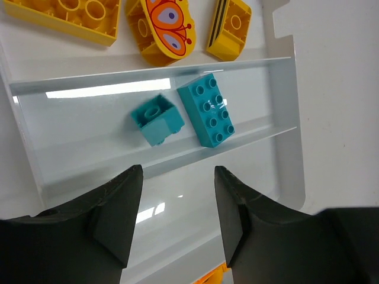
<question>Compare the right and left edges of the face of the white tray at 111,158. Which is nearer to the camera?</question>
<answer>Left</answer>
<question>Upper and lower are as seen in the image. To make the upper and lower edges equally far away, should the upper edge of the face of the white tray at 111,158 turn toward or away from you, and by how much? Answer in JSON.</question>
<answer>{"turn": "away", "degrees": 8}</answer>
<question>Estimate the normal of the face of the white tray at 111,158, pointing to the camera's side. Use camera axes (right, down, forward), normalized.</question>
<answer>[0.54, 0.08, -0.84]</answer>
